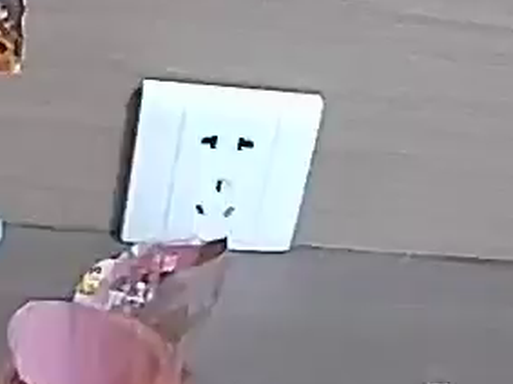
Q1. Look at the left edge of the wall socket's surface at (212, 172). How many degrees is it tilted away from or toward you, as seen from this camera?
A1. toward by 8 degrees

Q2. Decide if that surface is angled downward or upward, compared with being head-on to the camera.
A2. down

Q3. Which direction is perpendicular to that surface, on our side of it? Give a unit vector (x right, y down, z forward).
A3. [0.15, 0.49, -0.86]

